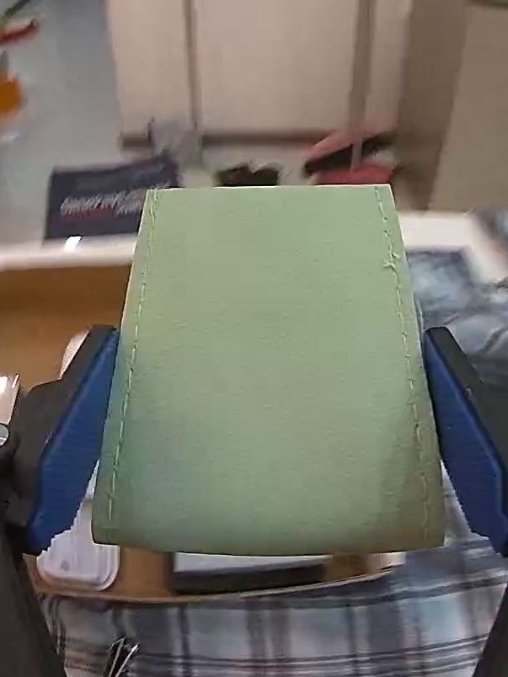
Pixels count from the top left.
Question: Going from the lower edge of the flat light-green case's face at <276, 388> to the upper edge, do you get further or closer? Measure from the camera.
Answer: Further.

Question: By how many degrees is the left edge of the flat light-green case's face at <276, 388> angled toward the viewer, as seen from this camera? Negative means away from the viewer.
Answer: -2

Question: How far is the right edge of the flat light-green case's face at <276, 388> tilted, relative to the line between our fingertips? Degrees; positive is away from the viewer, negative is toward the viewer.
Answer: -3

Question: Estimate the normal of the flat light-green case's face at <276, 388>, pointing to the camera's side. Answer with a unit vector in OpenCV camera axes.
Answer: (-0.07, -0.45, -0.89)

